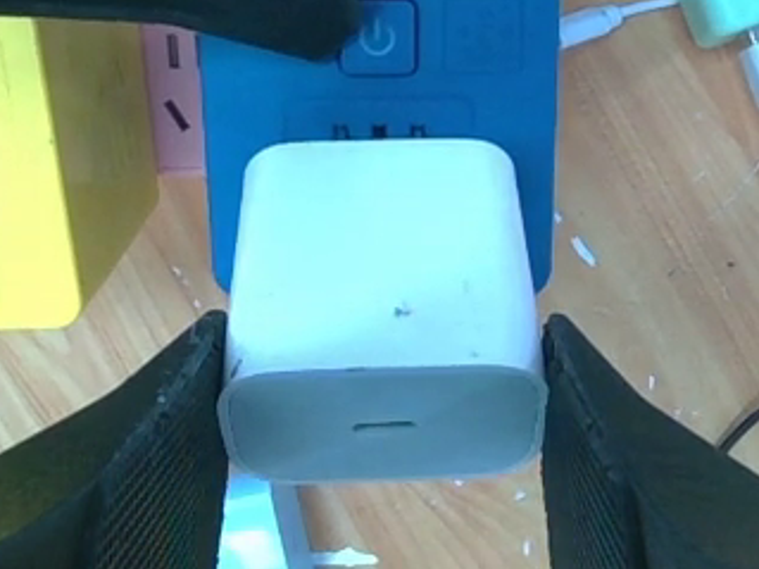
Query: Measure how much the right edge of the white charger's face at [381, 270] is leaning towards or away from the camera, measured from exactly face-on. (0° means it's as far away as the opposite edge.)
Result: towards by 3 degrees
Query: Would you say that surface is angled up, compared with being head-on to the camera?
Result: yes
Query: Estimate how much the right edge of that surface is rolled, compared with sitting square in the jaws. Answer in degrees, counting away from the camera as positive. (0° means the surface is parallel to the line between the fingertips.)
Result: 0
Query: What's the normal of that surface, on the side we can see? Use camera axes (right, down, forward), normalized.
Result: x=-0.04, y=-0.65, z=-0.75
